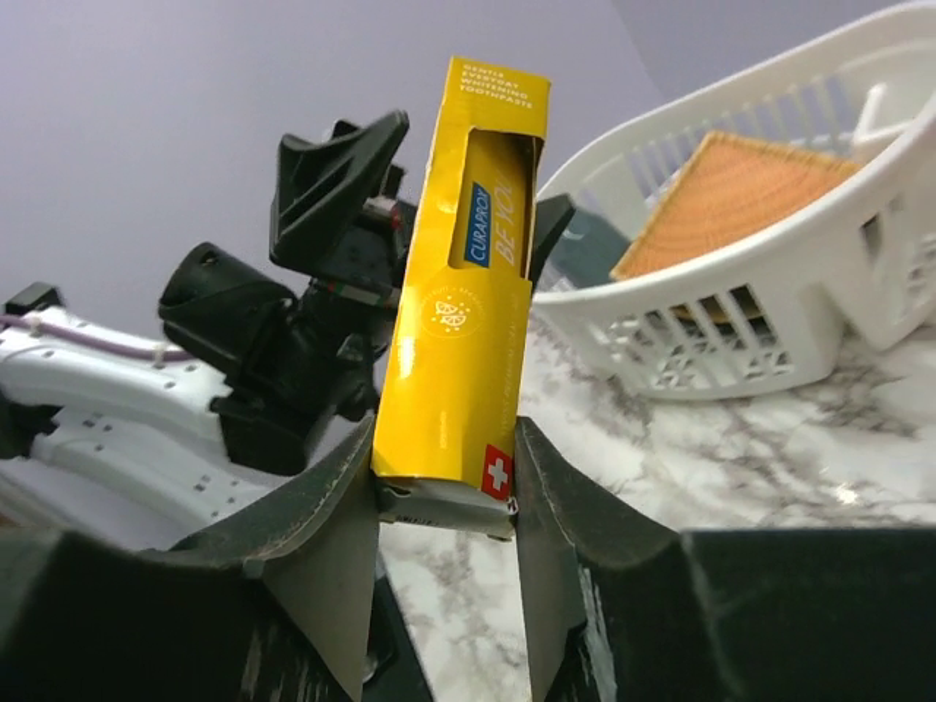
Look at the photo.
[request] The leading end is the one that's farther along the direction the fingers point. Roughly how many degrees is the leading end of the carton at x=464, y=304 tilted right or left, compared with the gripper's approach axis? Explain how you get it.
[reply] Ends: upper x=498, y=63; lower x=433, y=530
Axis, lower to upper (right, down, forward): x=0.11, y=-0.86, z=0.50
Fingers: x=0.00, y=-0.76, z=0.65
Result: 7° right.
